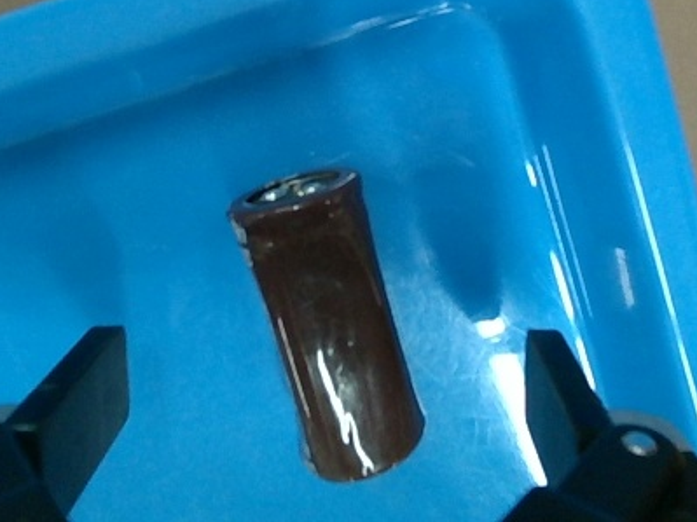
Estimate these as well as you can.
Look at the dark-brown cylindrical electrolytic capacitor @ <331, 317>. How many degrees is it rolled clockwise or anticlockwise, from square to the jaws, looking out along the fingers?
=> 15 degrees anticlockwise
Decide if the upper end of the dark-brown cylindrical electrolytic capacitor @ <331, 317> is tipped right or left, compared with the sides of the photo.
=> Left
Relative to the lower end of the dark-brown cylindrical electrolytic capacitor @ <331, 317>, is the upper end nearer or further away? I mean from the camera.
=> Nearer
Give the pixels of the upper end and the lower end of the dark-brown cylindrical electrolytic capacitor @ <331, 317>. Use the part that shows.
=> <287, 178> and <380, 472>
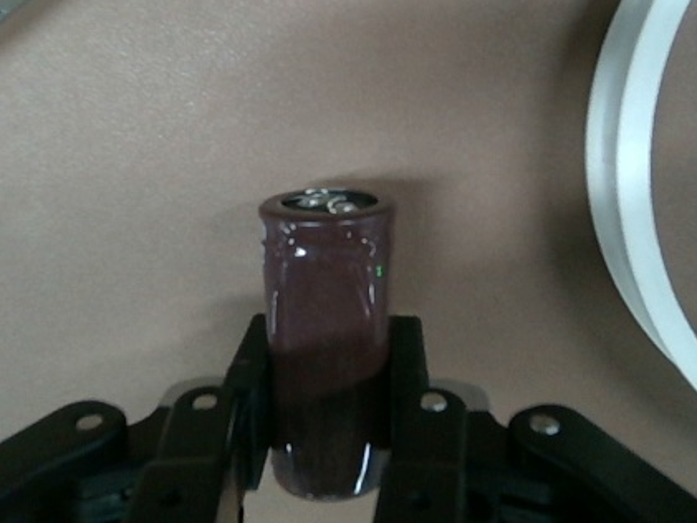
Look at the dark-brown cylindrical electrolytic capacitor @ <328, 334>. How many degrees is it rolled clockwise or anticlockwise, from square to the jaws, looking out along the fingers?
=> 1 degree anticlockwise
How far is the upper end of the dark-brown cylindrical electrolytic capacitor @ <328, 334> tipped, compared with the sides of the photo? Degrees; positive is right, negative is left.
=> -2
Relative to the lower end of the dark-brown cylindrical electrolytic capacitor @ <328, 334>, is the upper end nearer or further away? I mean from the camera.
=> Nearer
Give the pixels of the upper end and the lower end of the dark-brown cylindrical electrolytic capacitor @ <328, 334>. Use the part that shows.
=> <322, 188> and <335, 499>
